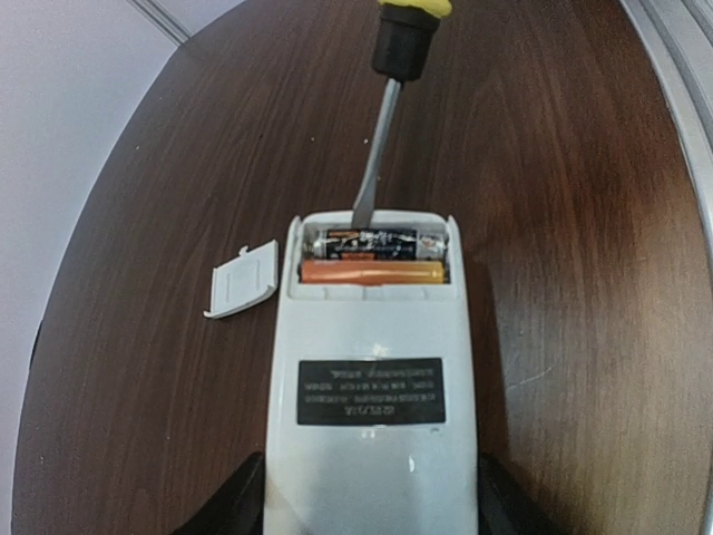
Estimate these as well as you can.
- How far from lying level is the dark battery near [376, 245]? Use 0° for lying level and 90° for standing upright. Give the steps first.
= Ends: right [446, 246]; left [305, 244]
Axis, left to right (right, down, forward): (1.00, 0.01, -0.06)
Up: (-0.49, -0.39, -0.78)
Result: 27°
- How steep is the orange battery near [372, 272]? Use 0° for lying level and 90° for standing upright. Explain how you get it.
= Ends: left [301, 272]; right [444, 273]
Axis, right to left (right, down, forward): (-1.00, -0.01, 0.01)
Up: (-0.49, -0.39, -0.78)
Result: 29°
